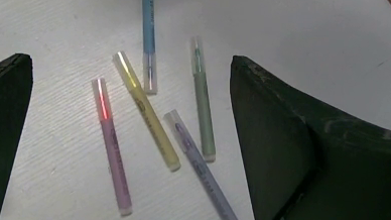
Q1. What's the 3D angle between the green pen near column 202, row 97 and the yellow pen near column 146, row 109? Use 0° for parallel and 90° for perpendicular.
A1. 24 degrees

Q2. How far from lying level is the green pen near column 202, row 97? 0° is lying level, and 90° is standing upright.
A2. 1 degree

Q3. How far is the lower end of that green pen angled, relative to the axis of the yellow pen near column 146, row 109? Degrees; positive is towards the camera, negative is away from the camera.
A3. 7

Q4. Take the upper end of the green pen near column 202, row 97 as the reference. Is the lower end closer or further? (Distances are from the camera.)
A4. closer

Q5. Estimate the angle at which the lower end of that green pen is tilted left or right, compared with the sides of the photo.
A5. 7 degrees right

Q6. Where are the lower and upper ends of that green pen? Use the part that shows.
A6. column 210, row 162 and column 195, row 36

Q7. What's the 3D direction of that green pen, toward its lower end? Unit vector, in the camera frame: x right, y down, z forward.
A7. (0.10, 0.98, -0.18)

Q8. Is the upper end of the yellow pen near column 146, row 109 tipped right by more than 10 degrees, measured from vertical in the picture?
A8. no

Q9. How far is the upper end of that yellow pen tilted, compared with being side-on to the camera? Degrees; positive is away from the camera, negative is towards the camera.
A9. 8

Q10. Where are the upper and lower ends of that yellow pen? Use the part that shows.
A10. column 116, row 53 and column 177, row 169

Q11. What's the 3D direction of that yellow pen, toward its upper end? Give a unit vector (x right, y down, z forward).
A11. (-0.49, -0.87, 0.07)

